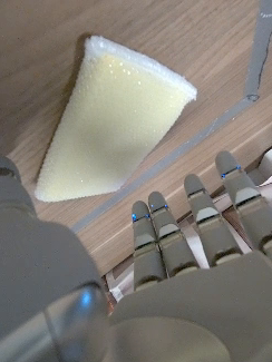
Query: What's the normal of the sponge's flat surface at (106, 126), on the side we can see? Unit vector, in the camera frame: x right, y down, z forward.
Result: x=0.44, y=0.76, z=-0.48
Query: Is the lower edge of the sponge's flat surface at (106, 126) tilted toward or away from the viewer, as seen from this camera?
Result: away
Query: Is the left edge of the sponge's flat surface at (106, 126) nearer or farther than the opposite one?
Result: nearer
